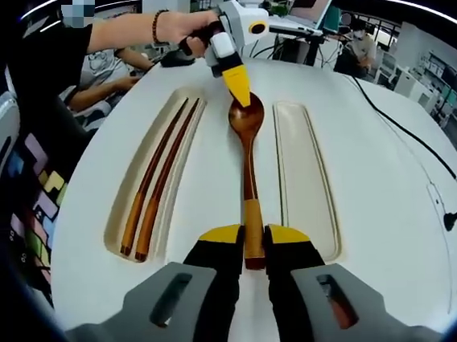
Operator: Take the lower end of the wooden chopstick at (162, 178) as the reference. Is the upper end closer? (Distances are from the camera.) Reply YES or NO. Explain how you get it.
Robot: Ends: upper (199, 99); lower (139, 261)
Axis, lower to upper (right, down, forward): [0.12, -0.81, 0.58]
Result: NO
